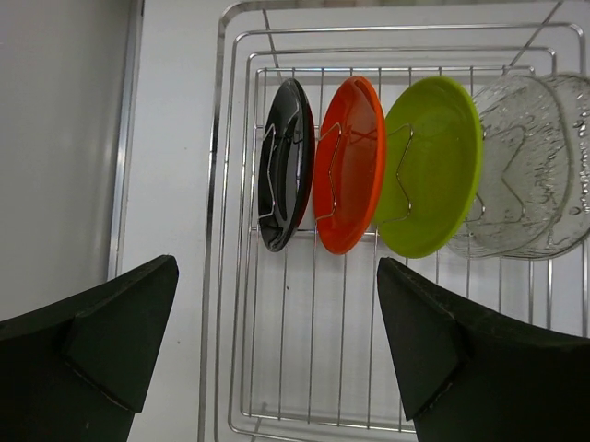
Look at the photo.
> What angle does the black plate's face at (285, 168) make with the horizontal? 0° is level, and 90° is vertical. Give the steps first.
Normal (right, down, forward): x=-0.91, y=-0.04, z=-0.40
Up: x=-0.11, y=-0.07, z=-0.99
Result: 60 degrees
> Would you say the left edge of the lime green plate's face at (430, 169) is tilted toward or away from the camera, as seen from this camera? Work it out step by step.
Normal (right, down, forward): x=-0.95, y=-0.09, z=-0.31
Result: Away from the camera
